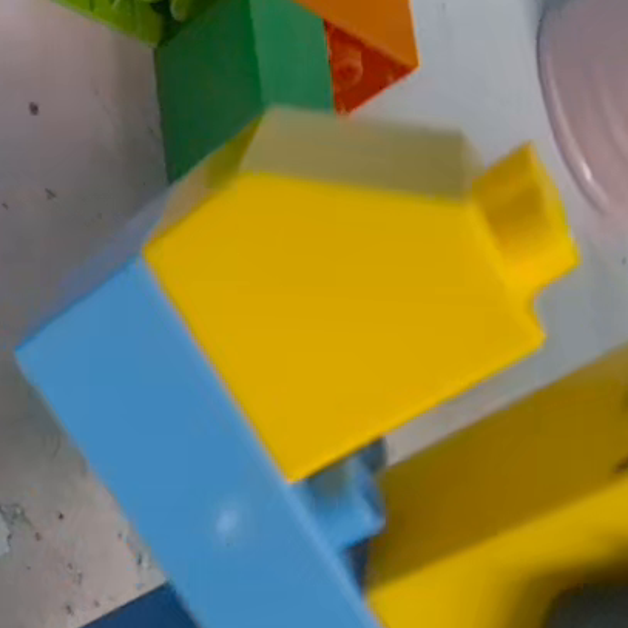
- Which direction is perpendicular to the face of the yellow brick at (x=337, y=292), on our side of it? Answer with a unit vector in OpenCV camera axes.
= (0.05, 0.31, -0.95)
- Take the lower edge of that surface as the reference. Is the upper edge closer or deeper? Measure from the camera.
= Closer
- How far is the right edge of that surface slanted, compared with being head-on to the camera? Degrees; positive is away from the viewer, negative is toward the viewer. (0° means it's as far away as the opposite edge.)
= 4
